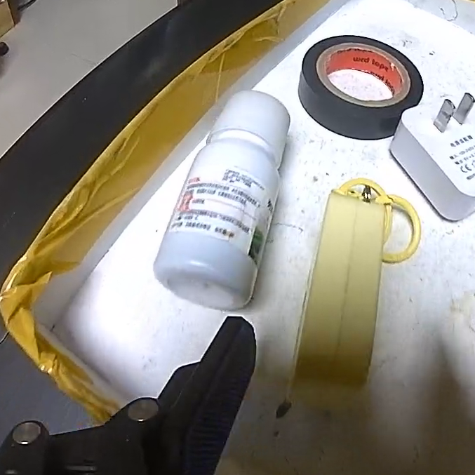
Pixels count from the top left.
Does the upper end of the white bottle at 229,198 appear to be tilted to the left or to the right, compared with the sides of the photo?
Right
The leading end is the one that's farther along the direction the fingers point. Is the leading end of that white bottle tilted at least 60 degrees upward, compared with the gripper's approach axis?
No
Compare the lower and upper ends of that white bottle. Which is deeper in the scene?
Upper
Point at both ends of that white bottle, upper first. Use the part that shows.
265,92 and 199,305
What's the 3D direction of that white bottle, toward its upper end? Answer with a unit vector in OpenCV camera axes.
[0.24, -0.87, 0.43]
